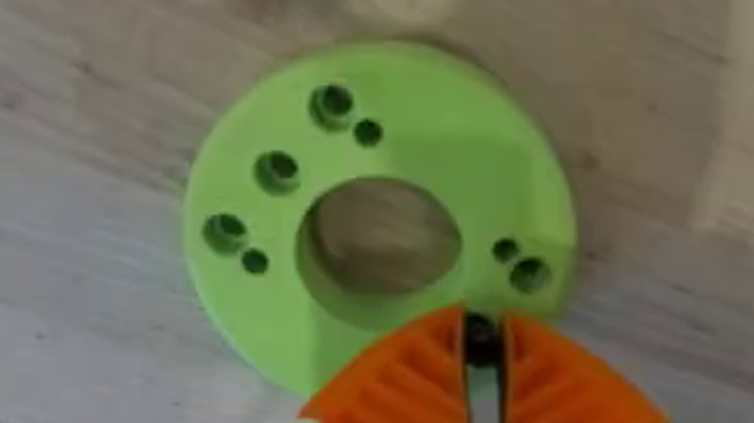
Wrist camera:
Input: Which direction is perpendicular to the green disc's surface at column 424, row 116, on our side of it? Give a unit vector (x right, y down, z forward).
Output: [-0.07, 0.36, -0.93]
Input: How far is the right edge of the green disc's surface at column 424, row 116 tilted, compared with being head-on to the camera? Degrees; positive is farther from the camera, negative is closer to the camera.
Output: -1
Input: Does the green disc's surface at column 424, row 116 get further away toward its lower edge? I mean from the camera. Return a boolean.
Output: True
